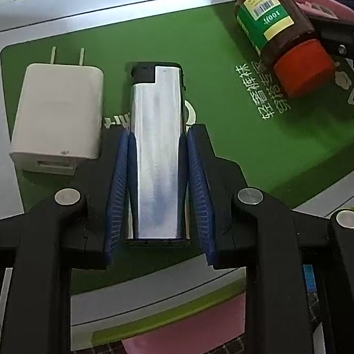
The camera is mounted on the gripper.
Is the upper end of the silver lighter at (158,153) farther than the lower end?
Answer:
yes
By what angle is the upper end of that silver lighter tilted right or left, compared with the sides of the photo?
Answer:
left by 1°
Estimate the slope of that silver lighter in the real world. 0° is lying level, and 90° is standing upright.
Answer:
1°
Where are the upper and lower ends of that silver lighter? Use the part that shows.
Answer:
(156,62) and (160,244)
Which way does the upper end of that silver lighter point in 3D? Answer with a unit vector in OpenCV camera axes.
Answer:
(-0.05, -0.97, 0.25)
